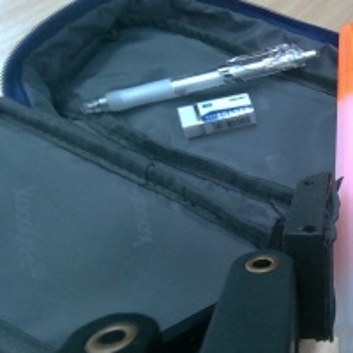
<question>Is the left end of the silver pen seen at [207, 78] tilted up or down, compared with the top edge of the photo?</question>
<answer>Down.</answer>
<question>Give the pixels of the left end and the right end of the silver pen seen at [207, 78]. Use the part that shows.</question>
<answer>[82, 111] and [315, 49]</answer>
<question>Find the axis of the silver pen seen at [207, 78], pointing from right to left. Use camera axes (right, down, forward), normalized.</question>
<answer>(-0.93, 0.35, 0.11)</answer>
